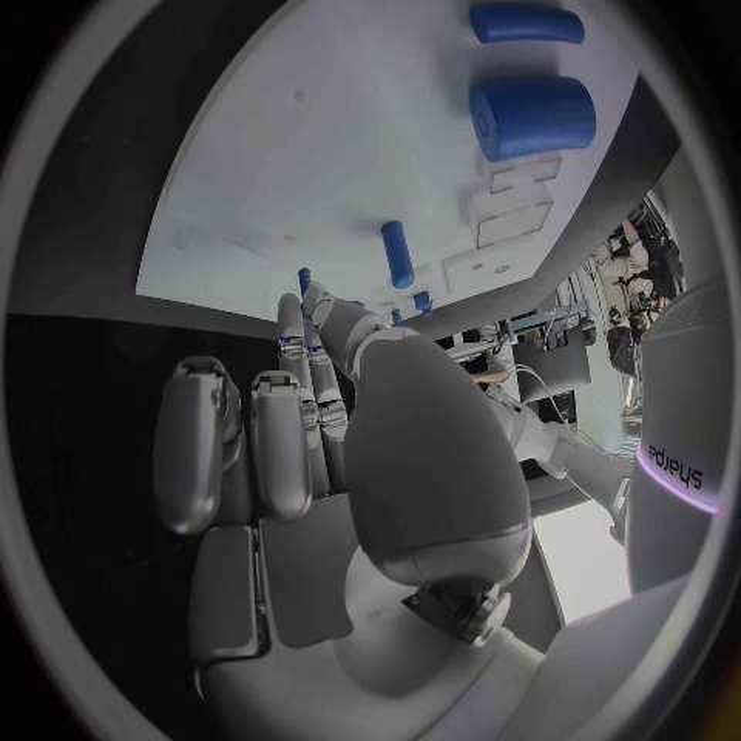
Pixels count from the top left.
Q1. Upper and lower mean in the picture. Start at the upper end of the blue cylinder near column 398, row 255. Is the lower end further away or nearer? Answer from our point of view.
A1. Nearer

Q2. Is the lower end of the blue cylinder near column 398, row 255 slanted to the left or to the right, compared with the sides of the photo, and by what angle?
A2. 14 deg to the right

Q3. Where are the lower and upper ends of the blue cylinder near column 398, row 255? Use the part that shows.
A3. column 406, row 287 and column 389, row 222

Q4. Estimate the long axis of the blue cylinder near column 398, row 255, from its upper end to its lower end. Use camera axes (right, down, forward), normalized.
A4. x=0.21, y=0.97, z=-0.13

